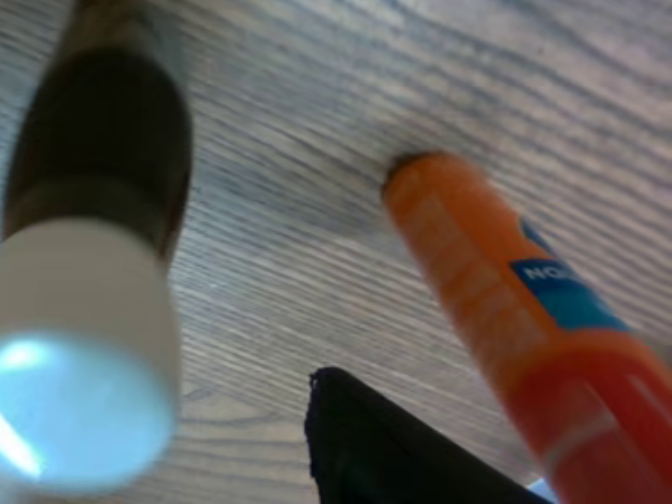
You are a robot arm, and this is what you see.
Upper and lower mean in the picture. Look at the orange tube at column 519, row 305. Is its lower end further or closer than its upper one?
Closer.
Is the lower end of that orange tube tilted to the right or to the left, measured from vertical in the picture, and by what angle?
Right by 36°.
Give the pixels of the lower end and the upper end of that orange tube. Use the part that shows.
column 665, row 503 and column 412, row 158
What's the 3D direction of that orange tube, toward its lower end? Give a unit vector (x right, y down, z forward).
x=0.23, y=0.63, z=-0.74
